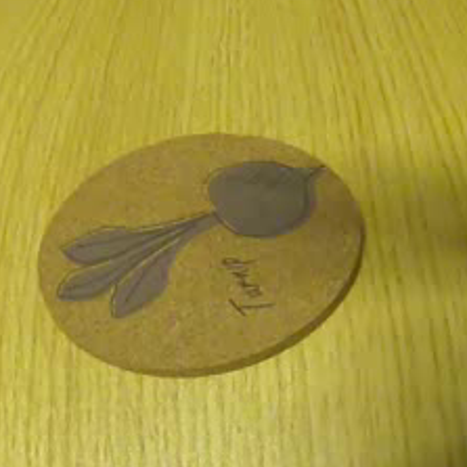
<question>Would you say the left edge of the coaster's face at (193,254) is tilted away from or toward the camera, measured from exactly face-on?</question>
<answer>away from the camera</answer>
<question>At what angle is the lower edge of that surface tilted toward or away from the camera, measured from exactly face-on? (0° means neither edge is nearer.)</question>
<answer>34 degrees toward the camera</answer>
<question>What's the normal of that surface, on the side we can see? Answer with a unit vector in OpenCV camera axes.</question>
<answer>[-0.12, -0.58, -0.80]</answer>
